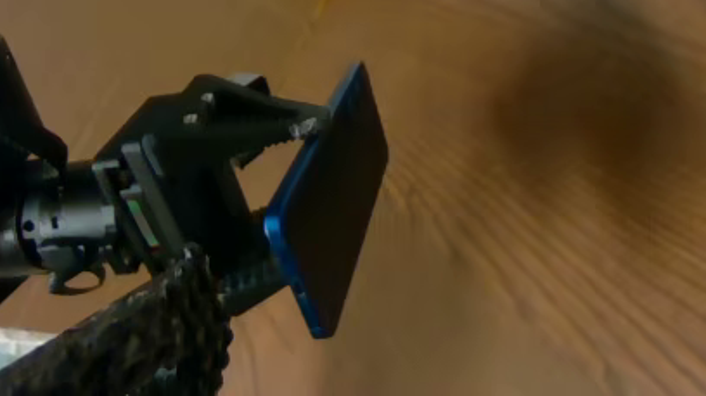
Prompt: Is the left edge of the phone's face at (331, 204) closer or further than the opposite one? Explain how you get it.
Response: Normal (right, down, forward): (0.93, -0.07, -0.35)
Result: Closer.

